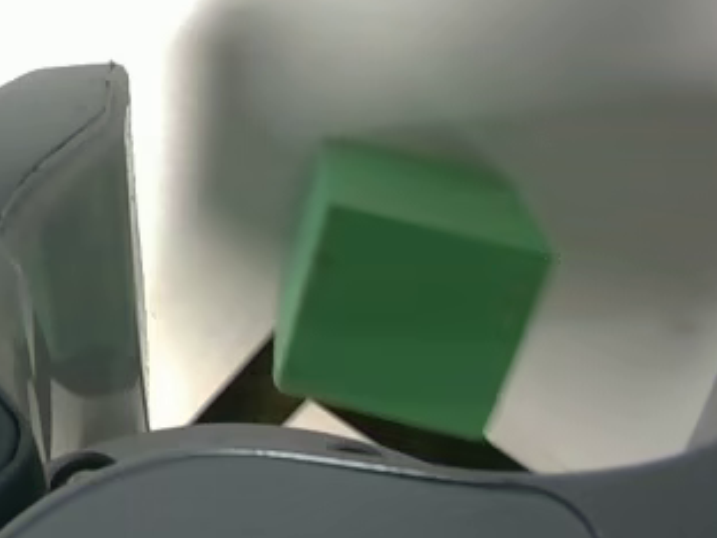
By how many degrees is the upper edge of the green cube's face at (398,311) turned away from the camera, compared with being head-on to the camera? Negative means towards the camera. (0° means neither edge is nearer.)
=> -29
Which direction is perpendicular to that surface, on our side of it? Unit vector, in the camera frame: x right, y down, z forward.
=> [0.04, 0.44, -0.90]
